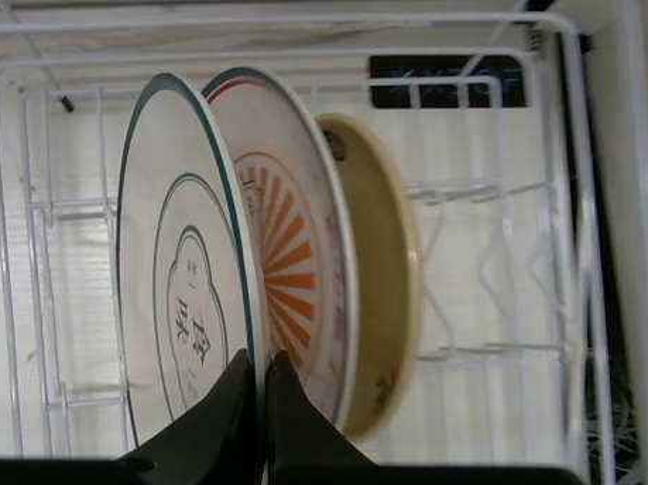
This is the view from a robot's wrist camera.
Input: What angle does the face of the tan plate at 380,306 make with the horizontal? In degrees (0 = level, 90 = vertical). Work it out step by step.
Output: Normal (right, down, forward): [-0.91, -0.02, -0.41]
Up: [0.17, -0.10, -0.98]
Result: 75°
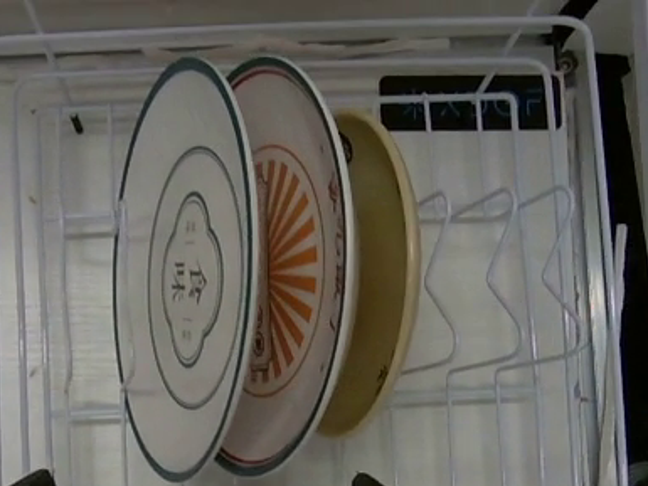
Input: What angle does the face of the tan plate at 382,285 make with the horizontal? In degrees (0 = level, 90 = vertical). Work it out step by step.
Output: Normal (right, down, forward): [-0.95, -0.08, -0.32]
Up: [0.15, -0.27, -0.95]
Result: 80°
